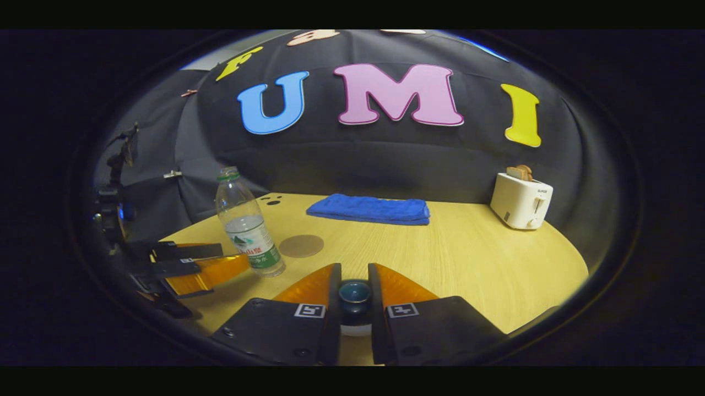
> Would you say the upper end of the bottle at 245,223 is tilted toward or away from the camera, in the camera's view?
Toward the camera
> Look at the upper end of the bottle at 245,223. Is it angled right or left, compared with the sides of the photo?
Left
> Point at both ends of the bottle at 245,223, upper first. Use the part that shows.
224,168 and 276,275
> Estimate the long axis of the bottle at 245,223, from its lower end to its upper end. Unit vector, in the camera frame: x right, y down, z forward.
(-0.18, -0.93, -0.33)
